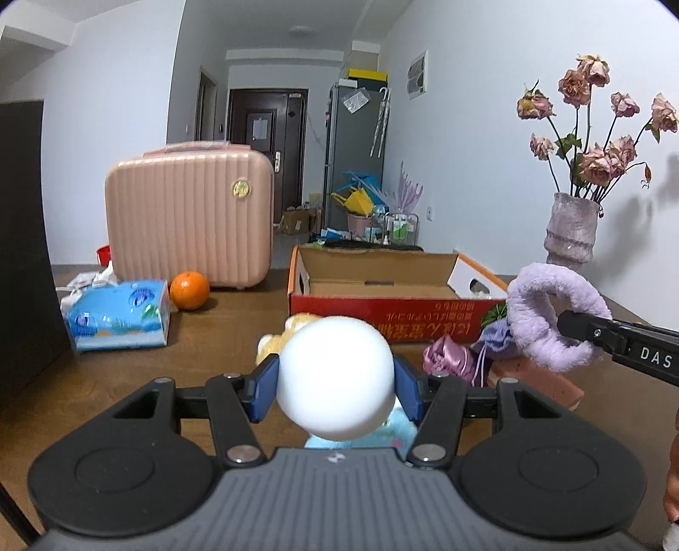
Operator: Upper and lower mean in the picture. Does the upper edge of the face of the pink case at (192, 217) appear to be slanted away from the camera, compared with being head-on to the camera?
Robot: no
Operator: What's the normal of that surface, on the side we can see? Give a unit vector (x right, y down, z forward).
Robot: x=0.18, y=0.34, z=-0.92
